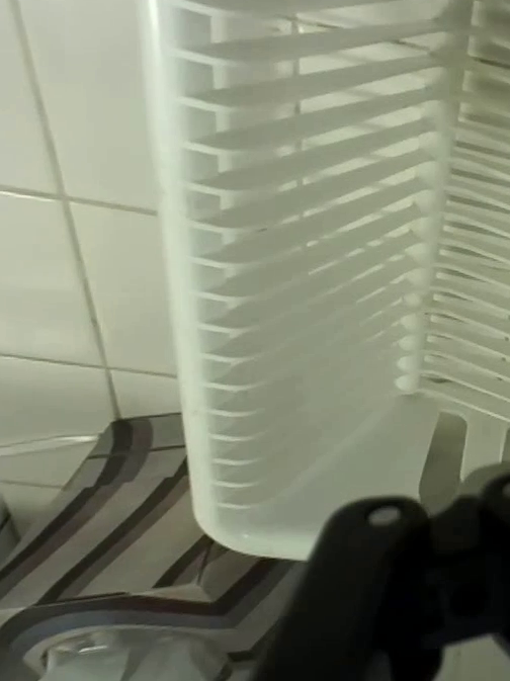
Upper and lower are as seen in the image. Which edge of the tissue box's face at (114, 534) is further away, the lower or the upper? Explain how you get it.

Normal (right, down, forward): x=-0.37, y=-0.77, z=-0.52
Result: the upper edge

